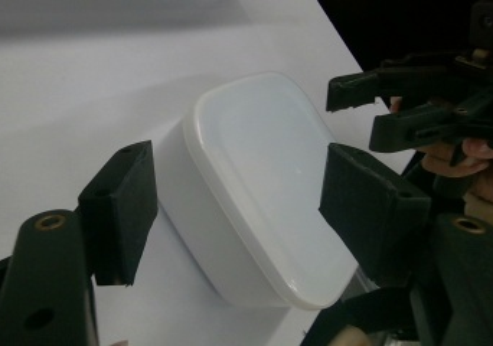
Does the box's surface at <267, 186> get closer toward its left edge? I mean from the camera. yes
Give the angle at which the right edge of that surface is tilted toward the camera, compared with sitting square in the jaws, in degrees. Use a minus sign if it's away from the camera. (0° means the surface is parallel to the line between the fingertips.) -37
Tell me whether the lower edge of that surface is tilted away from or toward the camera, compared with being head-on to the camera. toward
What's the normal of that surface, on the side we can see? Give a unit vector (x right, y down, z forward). x=0.66, y=-0.37, z=-0.65
